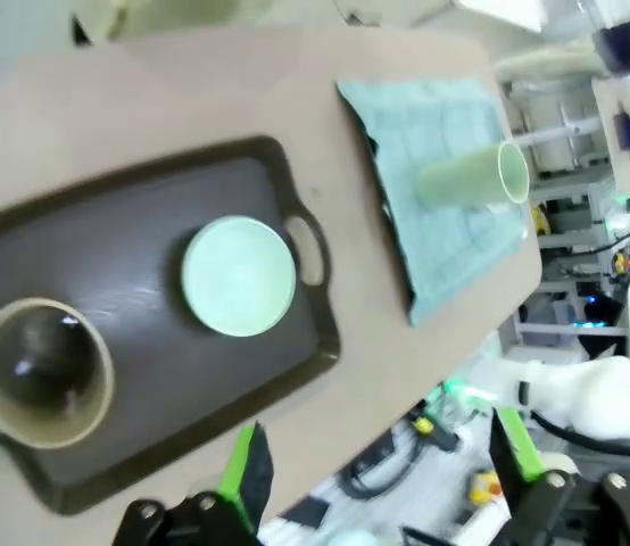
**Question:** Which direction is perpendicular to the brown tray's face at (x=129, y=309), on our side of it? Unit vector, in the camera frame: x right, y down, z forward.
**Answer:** x=0.58, y=-0.03, z=-0.82

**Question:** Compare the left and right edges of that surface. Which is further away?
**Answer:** right

